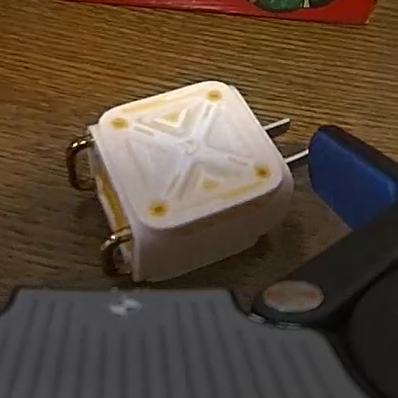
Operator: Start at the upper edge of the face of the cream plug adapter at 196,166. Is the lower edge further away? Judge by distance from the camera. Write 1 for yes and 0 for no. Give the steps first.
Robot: Normal (right, down, forward): [0.07, -0.49, -0.87]
Result: 0
